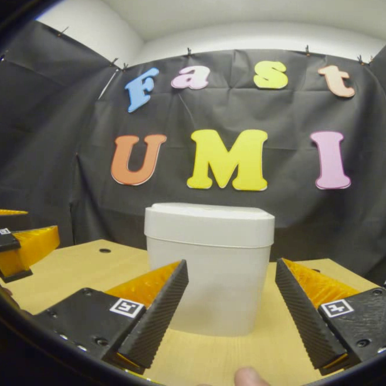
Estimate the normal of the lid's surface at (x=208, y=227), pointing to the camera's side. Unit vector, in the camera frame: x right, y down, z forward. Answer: x=-0.21, y=-0.03, z=-0.98
